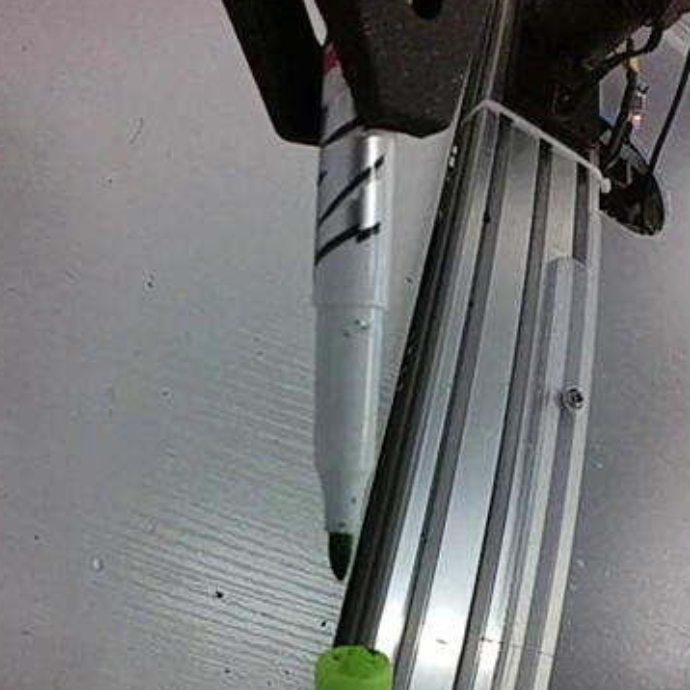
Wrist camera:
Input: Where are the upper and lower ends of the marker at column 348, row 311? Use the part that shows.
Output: column 355, row 43 and column 342, row 579
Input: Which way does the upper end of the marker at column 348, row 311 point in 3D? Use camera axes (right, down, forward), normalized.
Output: [0.02, -1.00, -0.05]
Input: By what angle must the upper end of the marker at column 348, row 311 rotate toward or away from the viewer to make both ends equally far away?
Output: 0 deg
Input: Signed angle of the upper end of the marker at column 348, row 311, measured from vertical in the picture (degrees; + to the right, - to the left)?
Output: 1
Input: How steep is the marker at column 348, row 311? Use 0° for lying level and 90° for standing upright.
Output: 24 deg
